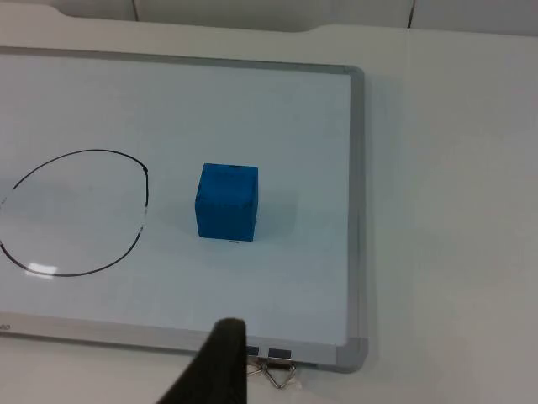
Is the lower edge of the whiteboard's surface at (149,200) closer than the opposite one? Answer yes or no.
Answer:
yes
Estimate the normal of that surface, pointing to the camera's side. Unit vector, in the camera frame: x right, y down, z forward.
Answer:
[-0.01, -0.66, -0.75]
